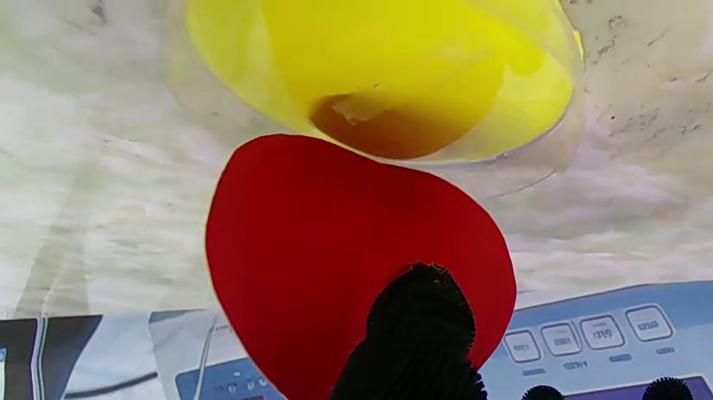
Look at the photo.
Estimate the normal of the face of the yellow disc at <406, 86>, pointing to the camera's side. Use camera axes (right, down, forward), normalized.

(-0.09, 0.92, -0.38)

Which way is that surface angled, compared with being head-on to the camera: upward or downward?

Downward.

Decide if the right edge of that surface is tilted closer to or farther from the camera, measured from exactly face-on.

Closer to the camera.

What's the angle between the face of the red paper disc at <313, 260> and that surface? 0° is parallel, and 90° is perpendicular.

86°.

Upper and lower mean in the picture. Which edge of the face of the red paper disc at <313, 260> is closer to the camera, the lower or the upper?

The lower edge.

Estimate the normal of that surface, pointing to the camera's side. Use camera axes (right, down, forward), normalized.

(0.16, -0.29, -0.94)

